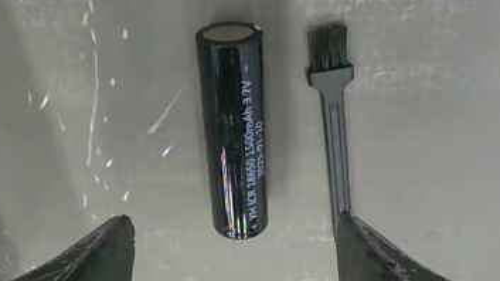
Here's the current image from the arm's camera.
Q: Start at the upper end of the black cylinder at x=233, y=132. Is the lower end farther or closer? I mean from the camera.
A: Farther
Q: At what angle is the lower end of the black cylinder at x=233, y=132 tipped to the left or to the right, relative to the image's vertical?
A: 4° to the right
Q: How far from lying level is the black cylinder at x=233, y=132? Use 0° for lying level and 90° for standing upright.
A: 0°
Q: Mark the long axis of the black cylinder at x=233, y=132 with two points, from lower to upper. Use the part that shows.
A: x=240, y=239 and x=227, y=24
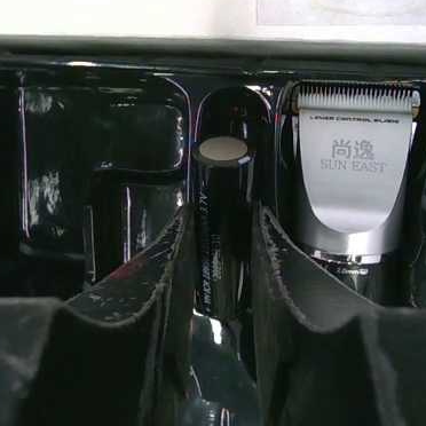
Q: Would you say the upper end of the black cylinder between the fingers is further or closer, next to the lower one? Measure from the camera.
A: Closer
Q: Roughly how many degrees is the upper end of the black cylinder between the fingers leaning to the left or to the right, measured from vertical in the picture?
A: 0°
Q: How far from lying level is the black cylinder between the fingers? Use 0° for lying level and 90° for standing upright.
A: 11°
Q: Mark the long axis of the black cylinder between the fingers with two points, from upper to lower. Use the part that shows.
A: x=222, y=136 and x=223, y=318
